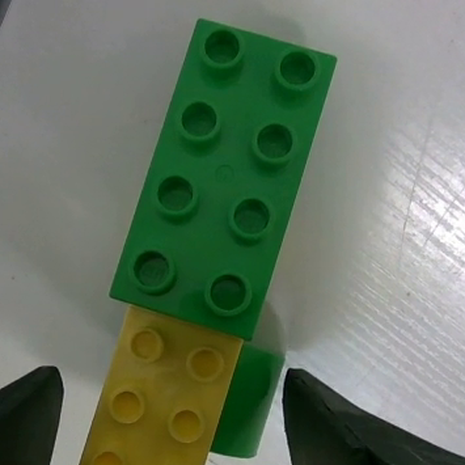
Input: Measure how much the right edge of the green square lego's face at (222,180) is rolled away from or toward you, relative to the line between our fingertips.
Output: 4° toward
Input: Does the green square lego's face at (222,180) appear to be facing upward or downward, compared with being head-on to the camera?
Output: up
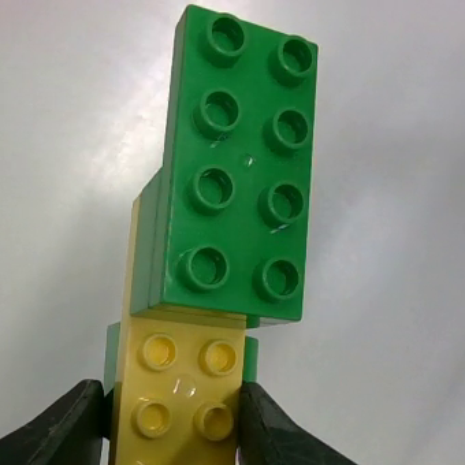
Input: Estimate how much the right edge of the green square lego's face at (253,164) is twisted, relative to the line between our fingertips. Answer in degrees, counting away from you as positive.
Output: 17
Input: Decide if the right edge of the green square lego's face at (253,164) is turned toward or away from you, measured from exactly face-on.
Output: away
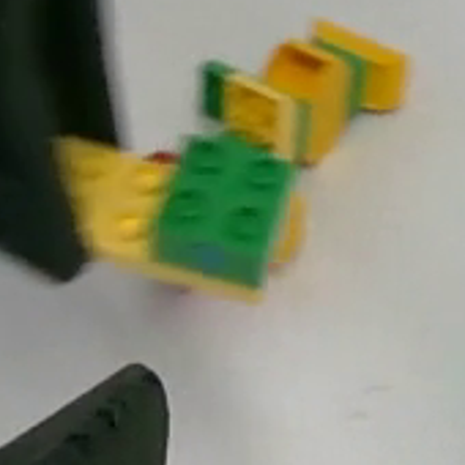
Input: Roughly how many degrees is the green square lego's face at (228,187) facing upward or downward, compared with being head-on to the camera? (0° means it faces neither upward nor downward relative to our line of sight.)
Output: 34° up
